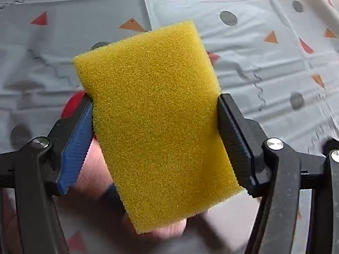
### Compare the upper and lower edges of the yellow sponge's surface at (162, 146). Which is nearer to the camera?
The upper edge.

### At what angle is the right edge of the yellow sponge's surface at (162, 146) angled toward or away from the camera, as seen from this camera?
Away from the camera by 5°.

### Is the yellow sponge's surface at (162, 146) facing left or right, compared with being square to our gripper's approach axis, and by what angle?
Right by 3°.

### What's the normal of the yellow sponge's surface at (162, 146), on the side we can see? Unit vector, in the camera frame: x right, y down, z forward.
x=0.11, y=0.08, z=-0.99

